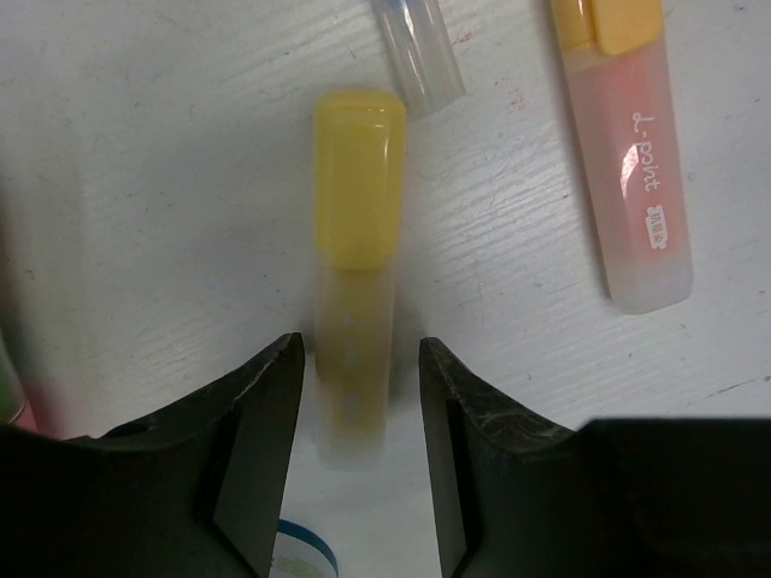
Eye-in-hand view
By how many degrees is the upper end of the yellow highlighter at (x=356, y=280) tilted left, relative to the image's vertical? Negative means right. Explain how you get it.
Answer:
Ends: upper (x=361, y=90); lower (x=350, y=467)
Result: -2
